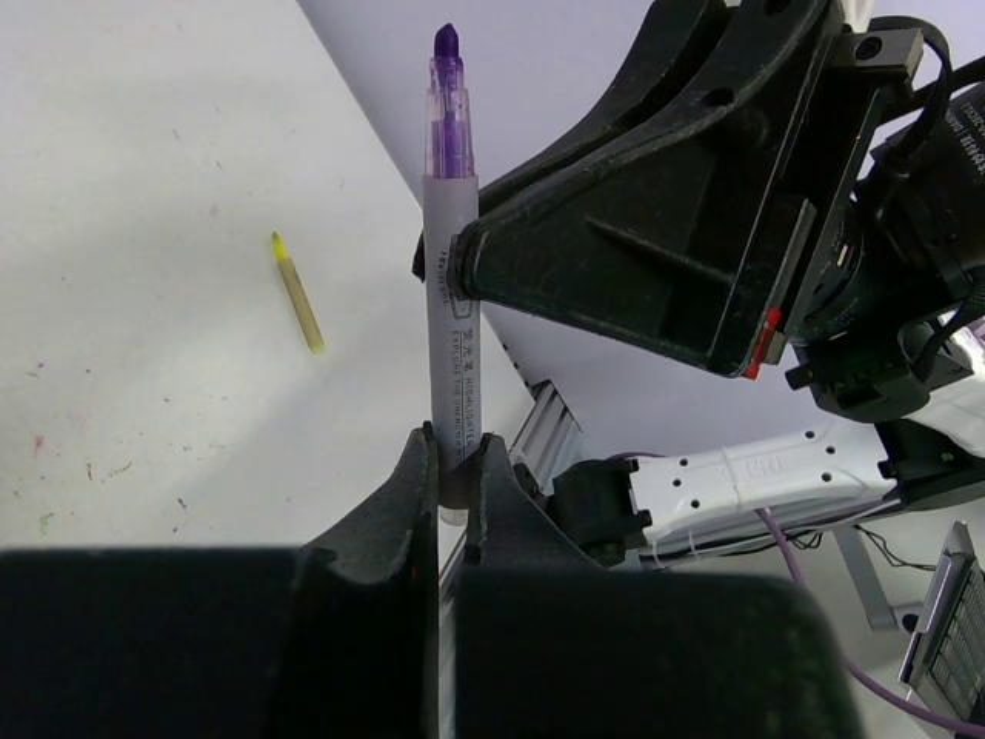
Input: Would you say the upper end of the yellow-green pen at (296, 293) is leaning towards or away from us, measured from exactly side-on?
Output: Away
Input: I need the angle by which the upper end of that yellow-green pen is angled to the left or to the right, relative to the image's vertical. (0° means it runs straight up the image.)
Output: 21° left
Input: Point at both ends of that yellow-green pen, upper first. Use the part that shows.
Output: (273, 232) and (319, 352)
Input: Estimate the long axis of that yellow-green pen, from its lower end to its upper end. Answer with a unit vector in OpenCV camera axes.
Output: (-0.38, -0.92, 0.09)
